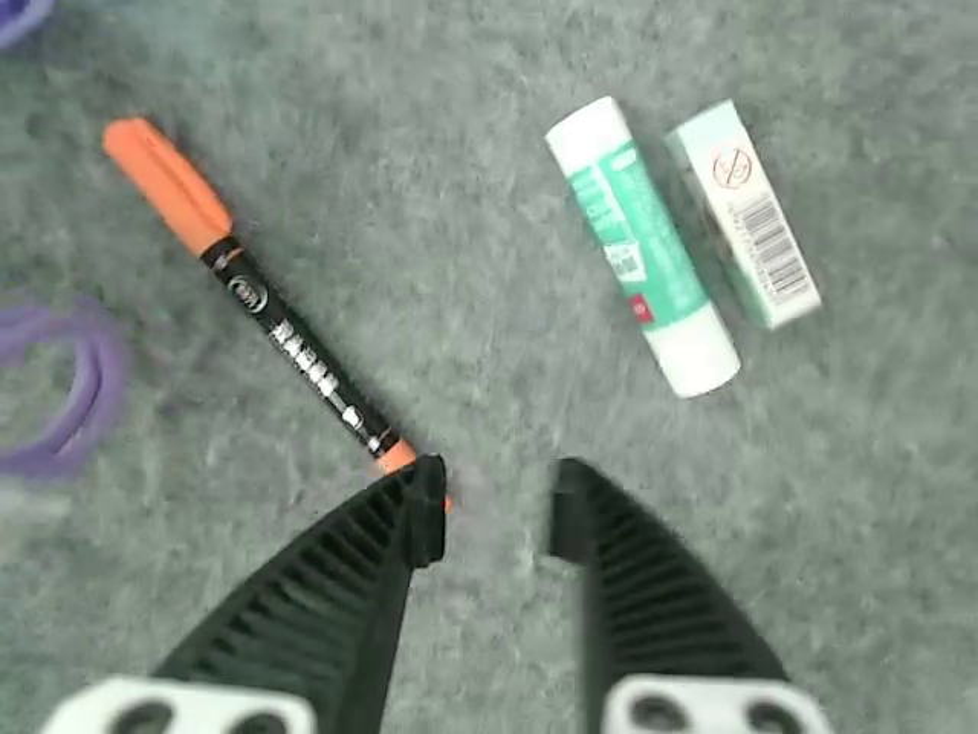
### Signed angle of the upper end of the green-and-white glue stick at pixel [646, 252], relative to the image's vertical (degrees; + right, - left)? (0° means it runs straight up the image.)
-26

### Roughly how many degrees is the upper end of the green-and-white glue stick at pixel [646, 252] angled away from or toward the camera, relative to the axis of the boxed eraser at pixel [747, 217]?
1 degree away

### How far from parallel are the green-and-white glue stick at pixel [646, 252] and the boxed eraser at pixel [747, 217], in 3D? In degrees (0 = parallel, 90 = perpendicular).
1 degree

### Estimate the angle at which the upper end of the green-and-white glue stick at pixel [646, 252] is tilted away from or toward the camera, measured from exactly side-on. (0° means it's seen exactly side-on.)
5 degrees toward

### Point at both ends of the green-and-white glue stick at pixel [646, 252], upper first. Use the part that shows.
[576, 111] and [715, 388]

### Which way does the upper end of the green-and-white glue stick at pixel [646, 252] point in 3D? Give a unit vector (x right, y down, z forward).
(-0.48, -0.87, -0.13)

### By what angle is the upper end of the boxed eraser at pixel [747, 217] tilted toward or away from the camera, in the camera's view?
7 degrees toward

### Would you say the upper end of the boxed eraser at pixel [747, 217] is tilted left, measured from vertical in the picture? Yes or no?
yes

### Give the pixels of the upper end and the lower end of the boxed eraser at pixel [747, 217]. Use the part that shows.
[699, 113] and [796, 320]

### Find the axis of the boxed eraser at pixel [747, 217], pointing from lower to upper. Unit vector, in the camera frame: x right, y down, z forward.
(-0.48, -0.87, -0.14)

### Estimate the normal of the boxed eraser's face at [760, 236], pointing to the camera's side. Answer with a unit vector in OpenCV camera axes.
(0.00, 0.17, -0.98)

